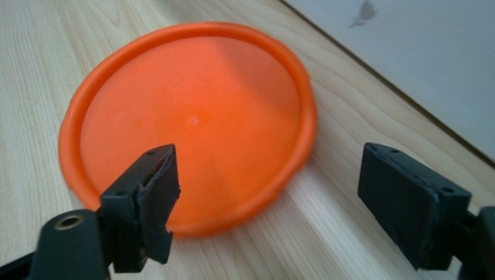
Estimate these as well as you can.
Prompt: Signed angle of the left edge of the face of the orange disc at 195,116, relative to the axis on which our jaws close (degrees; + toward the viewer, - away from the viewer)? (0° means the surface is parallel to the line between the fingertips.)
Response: -3

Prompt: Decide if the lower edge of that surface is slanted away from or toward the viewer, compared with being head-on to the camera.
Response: toward the viewer

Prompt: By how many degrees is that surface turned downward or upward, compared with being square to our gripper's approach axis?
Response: upward by 45 degrees

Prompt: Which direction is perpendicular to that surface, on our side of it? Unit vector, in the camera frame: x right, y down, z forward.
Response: [-0.05, -0.45, -0.89]

